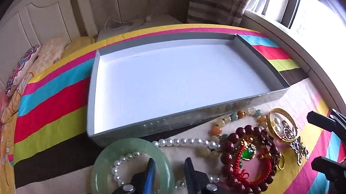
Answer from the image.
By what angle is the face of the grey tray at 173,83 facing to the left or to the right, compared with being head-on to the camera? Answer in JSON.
{"direction": "right", "degrees": 4}
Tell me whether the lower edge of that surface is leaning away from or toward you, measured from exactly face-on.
Toward.
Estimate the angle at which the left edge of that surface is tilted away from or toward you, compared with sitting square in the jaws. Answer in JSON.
{"direction": "none", "degrees": 0}
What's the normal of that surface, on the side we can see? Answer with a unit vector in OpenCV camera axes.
[0.04, -0.64, -0.77]
